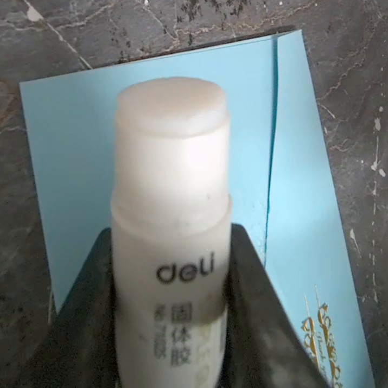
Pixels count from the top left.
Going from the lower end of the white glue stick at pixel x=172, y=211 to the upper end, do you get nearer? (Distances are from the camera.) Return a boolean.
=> True
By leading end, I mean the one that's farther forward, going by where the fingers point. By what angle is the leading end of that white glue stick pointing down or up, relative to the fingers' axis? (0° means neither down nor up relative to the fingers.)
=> Up by 70°.
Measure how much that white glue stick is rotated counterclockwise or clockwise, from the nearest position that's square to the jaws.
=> Counterclockwise by 1°.
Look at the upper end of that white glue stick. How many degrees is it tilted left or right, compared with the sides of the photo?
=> Left by 1°.
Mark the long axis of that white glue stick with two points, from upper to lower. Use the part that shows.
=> x=170, y=78 and x=176, y=387
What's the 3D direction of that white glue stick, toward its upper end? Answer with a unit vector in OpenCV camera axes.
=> x=0.00, y=-0.88, z=-0.47
